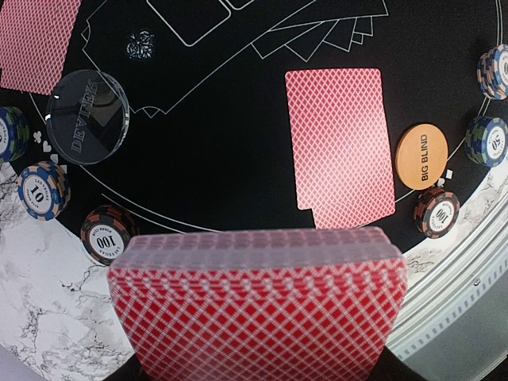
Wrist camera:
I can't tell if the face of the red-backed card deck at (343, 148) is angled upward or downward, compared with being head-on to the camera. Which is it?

downward

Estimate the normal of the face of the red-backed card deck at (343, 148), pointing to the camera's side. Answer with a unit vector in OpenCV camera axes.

x=0.06, y=0.33, z=-0.94

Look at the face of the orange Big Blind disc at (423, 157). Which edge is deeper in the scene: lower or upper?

the lower edge

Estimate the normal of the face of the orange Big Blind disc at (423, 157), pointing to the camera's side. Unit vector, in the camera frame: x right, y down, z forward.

x=0.05, y=0.32, z=-0.95

